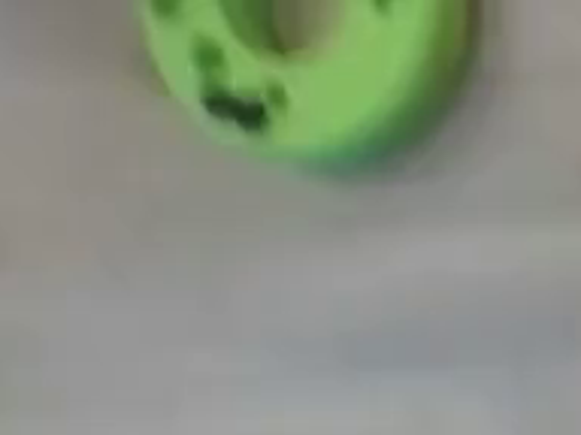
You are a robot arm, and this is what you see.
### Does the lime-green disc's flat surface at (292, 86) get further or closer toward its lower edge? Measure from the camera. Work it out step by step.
Normal (right, down, forward): (-0.58, -0.09, -0.81)
Result: closer

